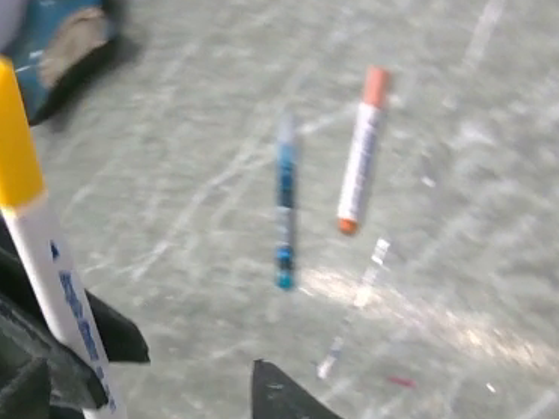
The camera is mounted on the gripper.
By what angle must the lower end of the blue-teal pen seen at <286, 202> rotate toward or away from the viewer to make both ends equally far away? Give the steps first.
Ends: lower <285, 288>; upper <286, 113>
Axis, upper to lower (right, down, forward): [0.00, 0.88, -0.48]
Result: Turn it 30° away from the viewer.
